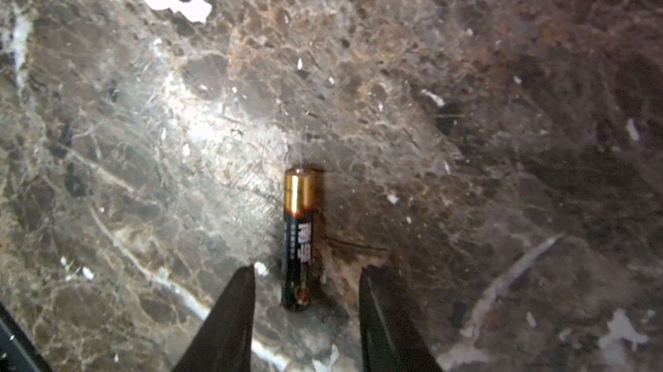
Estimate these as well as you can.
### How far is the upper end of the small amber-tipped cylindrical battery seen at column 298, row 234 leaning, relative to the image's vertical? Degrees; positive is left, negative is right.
-1

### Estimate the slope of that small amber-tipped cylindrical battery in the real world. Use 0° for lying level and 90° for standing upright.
5°.

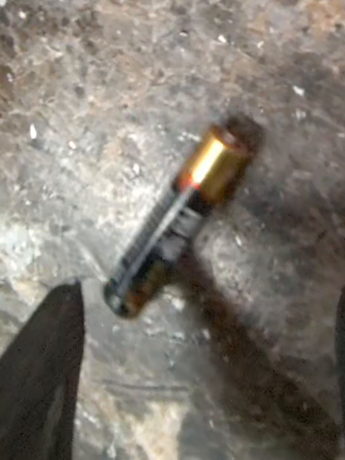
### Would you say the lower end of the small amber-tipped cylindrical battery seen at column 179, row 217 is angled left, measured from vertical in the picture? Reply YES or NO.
YES

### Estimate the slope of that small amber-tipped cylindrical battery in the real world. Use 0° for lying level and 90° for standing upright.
2°.

